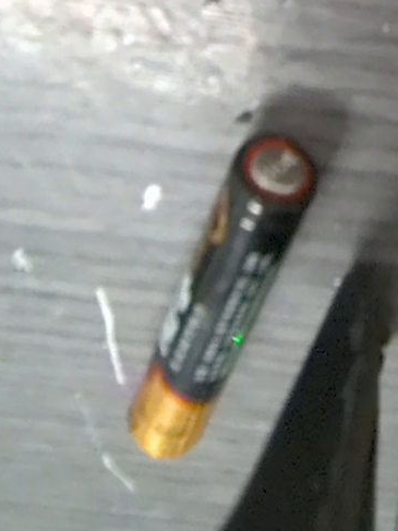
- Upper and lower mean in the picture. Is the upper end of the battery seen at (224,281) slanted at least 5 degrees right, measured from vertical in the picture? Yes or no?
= Yes.
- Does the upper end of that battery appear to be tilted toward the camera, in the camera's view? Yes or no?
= Yes.
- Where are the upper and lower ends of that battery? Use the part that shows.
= (286,137) and (150,455)
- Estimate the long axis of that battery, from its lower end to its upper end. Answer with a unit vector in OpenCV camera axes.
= [0.28, -0.69, -0.66]
